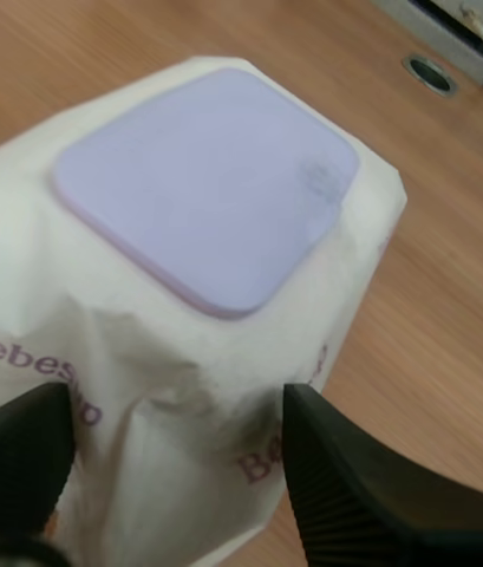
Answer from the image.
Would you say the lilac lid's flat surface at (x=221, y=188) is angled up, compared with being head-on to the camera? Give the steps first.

Normal (right, down, forward): x=0.41, y=-0.53, z=-0.74
Result: Yes.

